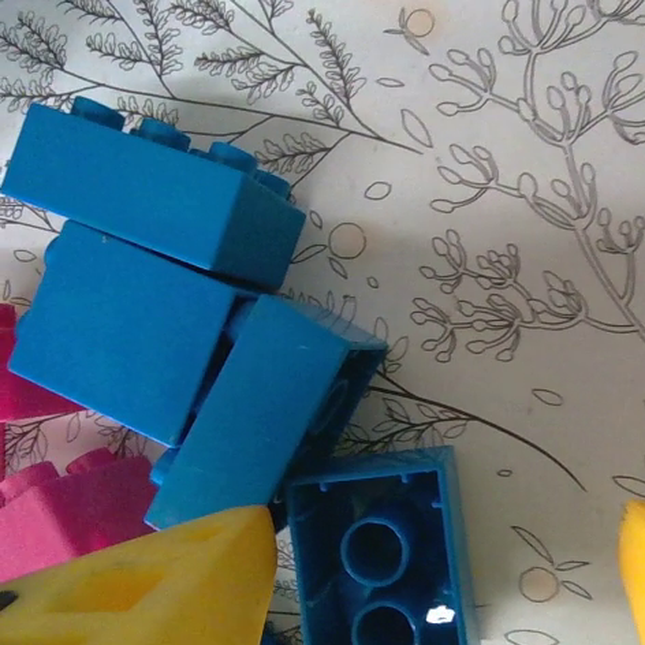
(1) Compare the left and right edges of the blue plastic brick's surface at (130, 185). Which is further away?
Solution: left
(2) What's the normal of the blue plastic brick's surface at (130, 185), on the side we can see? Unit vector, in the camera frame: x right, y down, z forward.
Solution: [-0.34, -0.05, -0.94]
